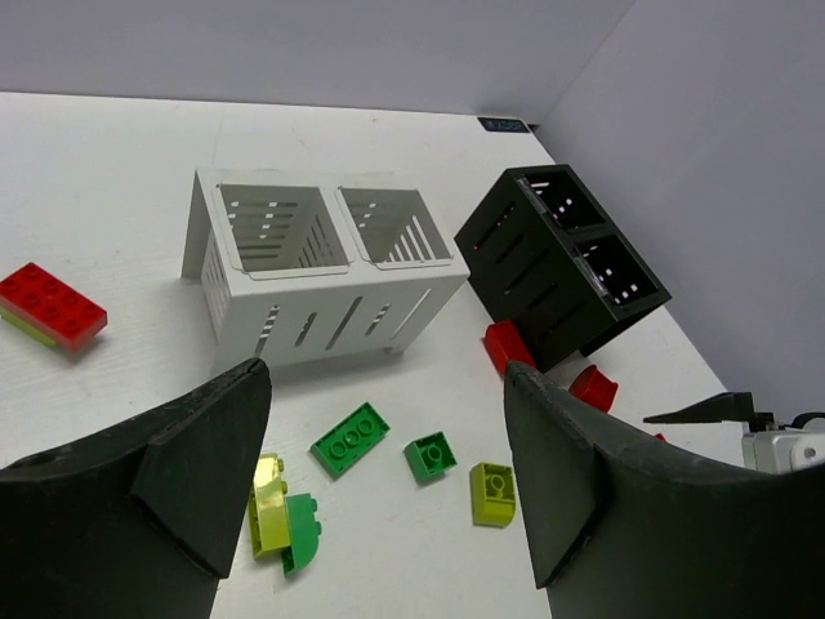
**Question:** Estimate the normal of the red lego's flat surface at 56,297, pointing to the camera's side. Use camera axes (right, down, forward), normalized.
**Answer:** x=0.41, y=-0.44, z=-0.80

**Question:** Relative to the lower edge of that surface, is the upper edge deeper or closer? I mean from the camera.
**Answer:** deeper

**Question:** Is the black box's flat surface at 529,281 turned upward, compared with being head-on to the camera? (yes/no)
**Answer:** no

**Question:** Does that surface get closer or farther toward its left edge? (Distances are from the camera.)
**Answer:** farther

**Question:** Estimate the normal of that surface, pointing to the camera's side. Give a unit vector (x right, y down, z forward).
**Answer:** x=-0.78, y=0.22, z=-0.59

